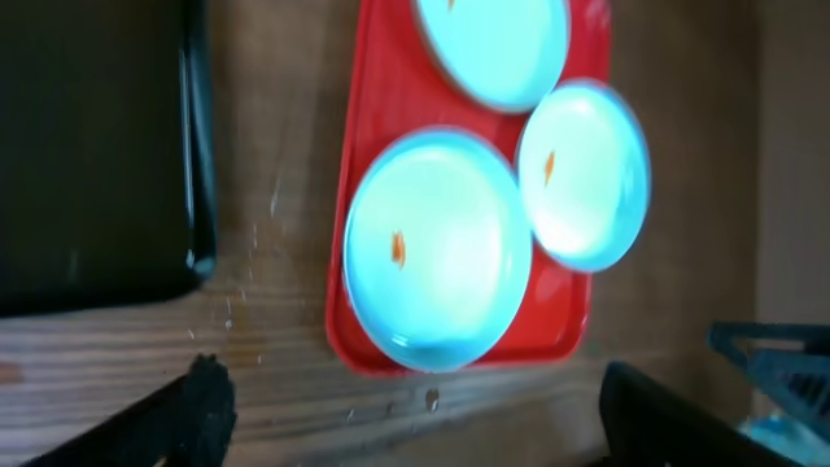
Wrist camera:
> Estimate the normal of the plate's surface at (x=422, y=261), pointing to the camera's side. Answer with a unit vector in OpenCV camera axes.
x=0.56, y=0.02, z=-0.83
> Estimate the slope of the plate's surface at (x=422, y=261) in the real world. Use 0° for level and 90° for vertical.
1 deg
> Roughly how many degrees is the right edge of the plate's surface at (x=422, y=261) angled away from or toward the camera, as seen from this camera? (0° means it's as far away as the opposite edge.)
35 deg away from the camera
